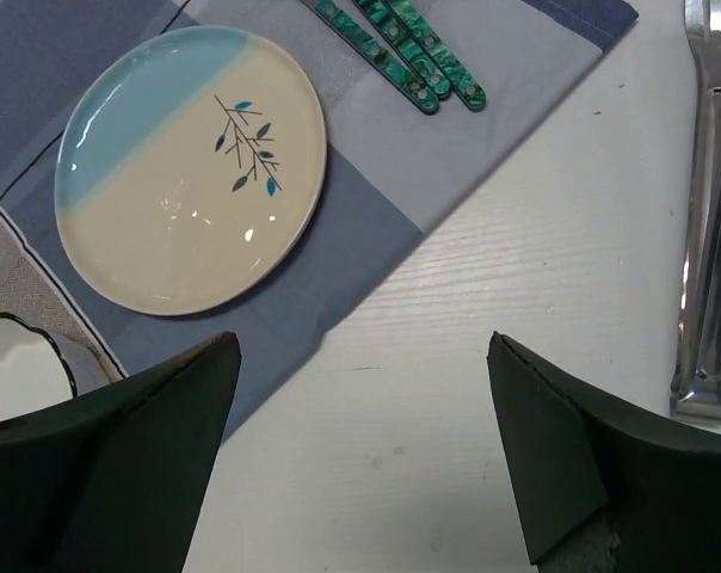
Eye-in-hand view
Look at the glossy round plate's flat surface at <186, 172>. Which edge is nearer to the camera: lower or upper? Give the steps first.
Normal (right, down, forward): (-0.25, -0.17, -0.95)
Result: lower
